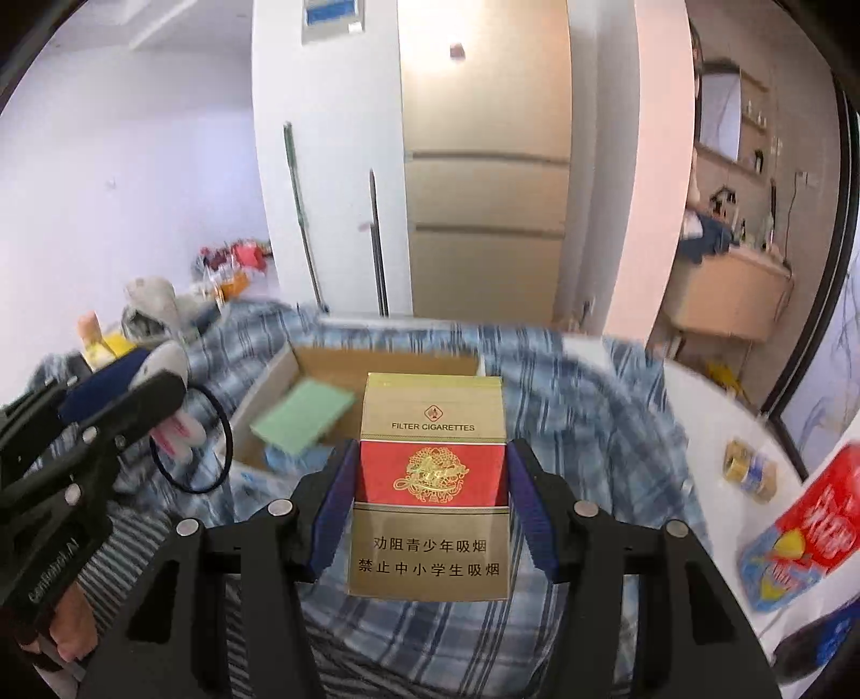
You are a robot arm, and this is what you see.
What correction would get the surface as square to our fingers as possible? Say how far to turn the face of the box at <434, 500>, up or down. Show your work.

Normal (right, down, forward): (-0.03, -0.47, -0.88)
Fingers: (-0.01, -0.23, 0.97)
Result: turn it 41 deg down

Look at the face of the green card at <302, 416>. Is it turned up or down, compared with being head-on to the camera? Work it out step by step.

Normal (right, down, forward): (0.01, -0.83, -0.55)
Result: up

